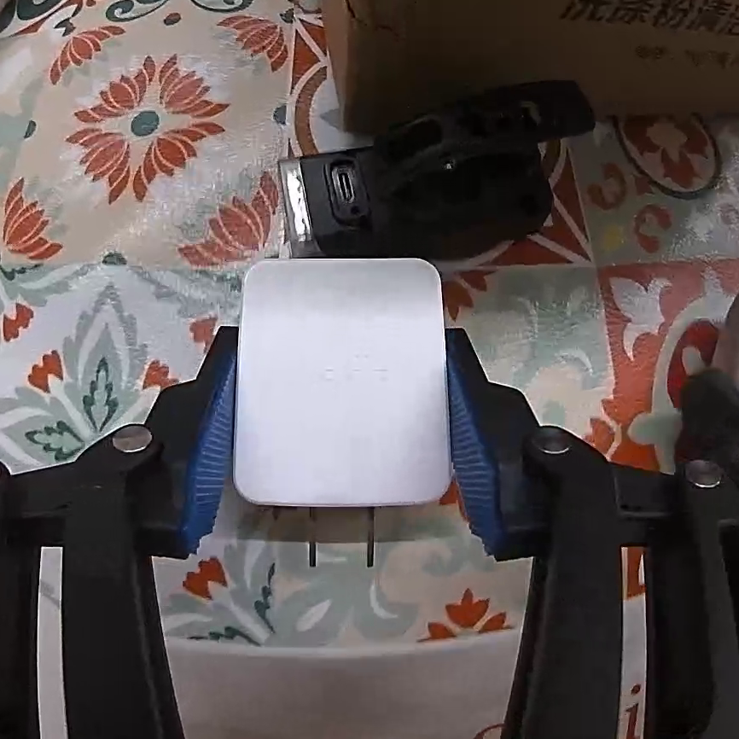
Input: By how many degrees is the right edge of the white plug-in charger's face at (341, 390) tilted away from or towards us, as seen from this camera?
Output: Away by 1°
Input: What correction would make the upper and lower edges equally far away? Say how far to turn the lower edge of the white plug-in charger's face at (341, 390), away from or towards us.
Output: Turn it away from us by 6°
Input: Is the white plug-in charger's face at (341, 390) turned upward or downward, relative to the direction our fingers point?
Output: Up
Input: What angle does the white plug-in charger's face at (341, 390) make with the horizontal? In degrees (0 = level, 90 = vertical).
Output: 2°
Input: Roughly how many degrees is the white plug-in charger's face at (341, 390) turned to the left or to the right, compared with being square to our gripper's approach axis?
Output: 0°
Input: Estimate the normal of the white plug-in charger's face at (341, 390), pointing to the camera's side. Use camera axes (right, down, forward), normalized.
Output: x=0.06, y=-0.14, z=-0.99
